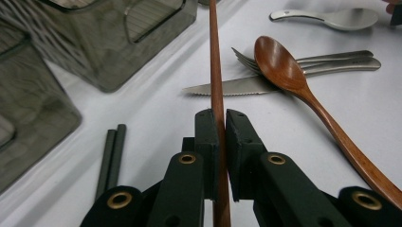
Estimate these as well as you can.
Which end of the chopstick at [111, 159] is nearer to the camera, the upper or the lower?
Lower.

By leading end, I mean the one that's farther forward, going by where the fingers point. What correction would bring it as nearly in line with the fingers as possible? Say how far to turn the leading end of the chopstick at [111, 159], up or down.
Turn it 42 degrees down.

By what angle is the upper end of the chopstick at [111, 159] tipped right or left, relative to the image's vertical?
11 degrees right.

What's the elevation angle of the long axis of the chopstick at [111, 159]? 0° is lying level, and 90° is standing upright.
3 degrees.

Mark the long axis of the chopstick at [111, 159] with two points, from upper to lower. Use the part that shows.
[118, 123] and [104, 199]

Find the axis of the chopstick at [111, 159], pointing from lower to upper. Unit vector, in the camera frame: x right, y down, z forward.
(-0.03, -0.86, 0.51)

